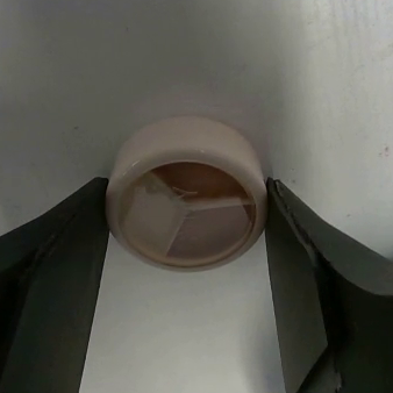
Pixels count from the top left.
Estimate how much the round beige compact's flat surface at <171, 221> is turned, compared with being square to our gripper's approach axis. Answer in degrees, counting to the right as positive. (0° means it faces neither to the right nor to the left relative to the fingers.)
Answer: 3
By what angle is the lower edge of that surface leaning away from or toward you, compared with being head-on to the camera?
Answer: Away by 27 degrees
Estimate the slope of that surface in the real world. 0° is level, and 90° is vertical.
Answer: 14 degrees
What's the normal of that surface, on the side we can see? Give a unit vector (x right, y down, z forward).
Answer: [0.02, 0.41, -0.91]
